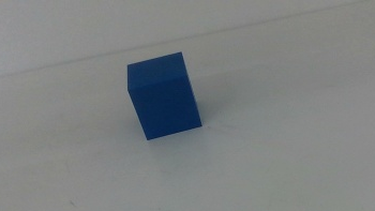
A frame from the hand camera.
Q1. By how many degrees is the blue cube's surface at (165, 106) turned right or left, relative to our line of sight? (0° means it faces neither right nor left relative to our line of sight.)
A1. Right by 4°.

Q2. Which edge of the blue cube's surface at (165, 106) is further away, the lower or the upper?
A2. The lower edge.

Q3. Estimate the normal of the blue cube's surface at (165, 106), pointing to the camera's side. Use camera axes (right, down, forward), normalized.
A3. x=0.10, y=0.46, z=-0.88

